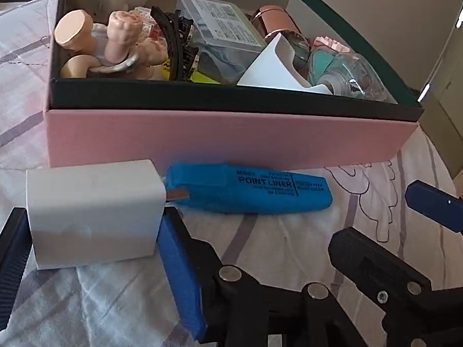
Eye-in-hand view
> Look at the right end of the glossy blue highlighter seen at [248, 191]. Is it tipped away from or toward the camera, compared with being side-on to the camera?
away
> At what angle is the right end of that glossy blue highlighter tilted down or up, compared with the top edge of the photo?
5 deg down
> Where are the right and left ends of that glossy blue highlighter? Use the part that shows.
[332, 197] and [163, 183]
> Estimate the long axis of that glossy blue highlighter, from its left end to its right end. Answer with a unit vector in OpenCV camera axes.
[0.88, 0.10, 0.46]
